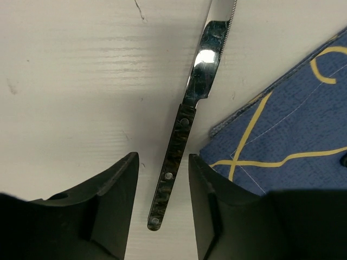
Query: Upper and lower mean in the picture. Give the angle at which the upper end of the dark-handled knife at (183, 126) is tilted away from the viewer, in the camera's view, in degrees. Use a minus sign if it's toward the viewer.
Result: -16
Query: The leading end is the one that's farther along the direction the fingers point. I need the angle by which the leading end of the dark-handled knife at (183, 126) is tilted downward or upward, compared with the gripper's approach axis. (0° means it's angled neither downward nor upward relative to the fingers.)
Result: up by 55°
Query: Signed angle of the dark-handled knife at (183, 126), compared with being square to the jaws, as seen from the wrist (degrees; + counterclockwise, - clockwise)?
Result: -20
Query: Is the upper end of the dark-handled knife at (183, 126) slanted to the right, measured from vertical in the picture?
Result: yes
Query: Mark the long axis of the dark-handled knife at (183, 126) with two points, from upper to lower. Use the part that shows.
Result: (219, 19) and (149, 229)
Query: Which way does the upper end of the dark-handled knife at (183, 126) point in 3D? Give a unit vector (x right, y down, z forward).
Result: [0.30, -0.92, -0.25]
